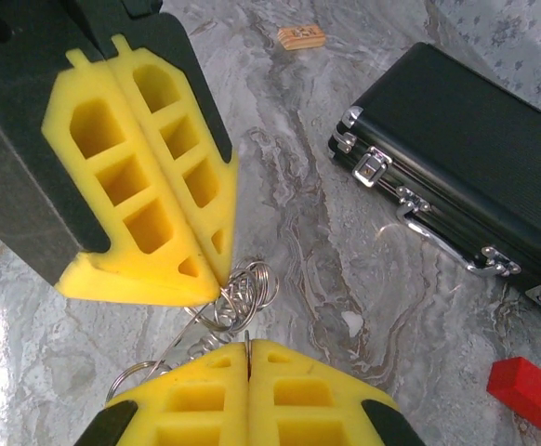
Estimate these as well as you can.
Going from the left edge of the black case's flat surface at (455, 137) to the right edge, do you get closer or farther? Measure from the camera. Farther.
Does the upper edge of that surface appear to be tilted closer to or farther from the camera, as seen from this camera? Farther.
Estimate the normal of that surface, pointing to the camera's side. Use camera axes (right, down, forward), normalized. (0.24, -0.50, -0.83)
